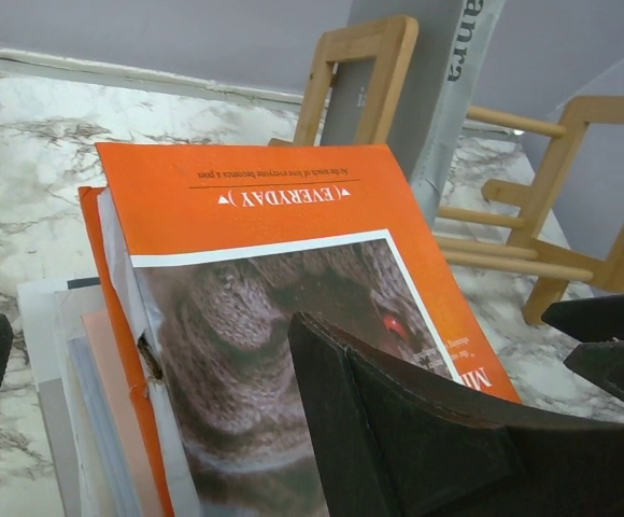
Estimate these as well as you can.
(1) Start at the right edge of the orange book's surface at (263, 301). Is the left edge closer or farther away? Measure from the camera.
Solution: closer
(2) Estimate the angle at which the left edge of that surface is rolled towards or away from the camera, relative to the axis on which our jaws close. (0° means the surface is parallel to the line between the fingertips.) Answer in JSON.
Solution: {"direction": "towards", "degrees": 24}
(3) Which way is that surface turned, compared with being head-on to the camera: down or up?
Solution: up
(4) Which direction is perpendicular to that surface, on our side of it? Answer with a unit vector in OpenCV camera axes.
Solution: (0.63, -0.40, -0.66)
